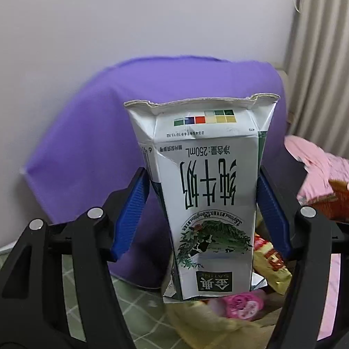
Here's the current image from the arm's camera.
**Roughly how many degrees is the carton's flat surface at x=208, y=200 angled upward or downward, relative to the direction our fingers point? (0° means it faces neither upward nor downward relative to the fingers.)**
7 degrees upward.

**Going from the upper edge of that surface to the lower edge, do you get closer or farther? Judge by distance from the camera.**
Farther.

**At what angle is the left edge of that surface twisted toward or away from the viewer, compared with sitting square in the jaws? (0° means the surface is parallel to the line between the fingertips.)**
0 degrees.

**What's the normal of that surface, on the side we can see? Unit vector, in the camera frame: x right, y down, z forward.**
x=-0.09, y=0.39, z=-0.92

